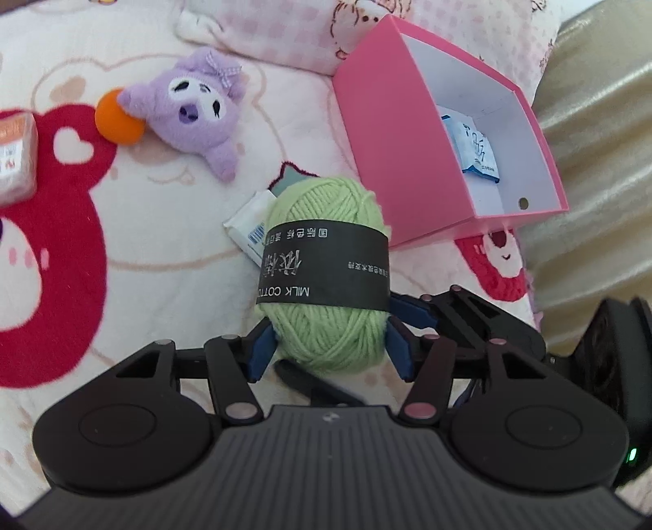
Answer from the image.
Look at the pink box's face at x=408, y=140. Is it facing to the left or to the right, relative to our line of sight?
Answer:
left
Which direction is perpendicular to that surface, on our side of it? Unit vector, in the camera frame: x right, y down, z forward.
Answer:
(-0.87, 0.15, -0.47)
